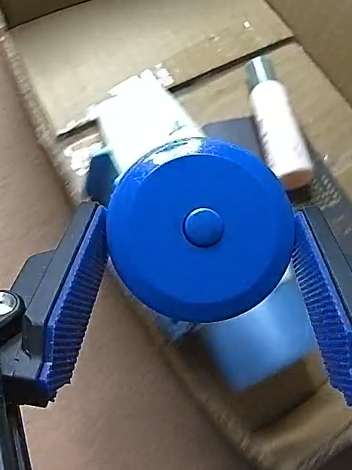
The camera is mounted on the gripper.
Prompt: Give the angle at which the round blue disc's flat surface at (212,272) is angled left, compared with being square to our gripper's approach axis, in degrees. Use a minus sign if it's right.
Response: -4

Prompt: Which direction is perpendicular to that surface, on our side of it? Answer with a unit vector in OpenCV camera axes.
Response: x=0.03, y=-0.04, z=-1.00

